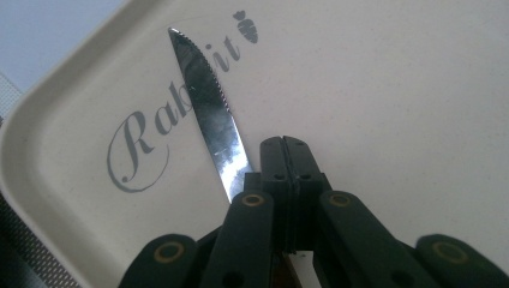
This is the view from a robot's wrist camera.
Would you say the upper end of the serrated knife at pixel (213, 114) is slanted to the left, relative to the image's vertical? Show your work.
Ends: upper (179, 25); lower (243, 195)
Result: Yes.
